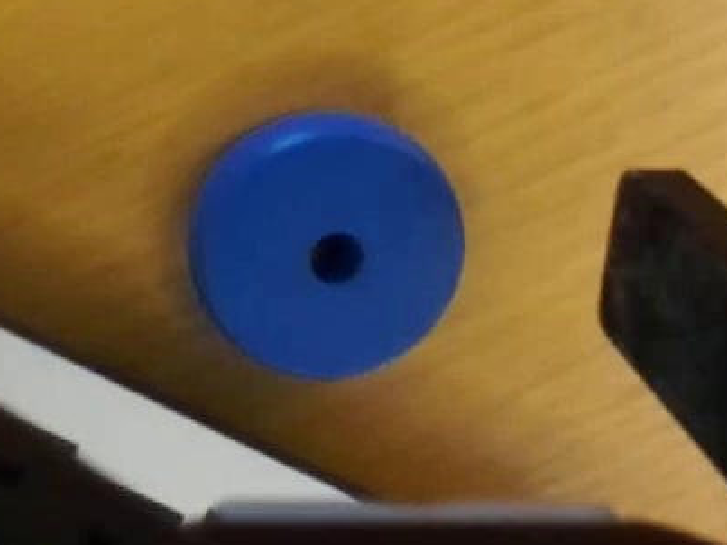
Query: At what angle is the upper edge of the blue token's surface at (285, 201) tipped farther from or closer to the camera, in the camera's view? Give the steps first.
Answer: Normal (right, down, forward): (0.24, 0.38, -0.89)
Result: 20 degrees closer.
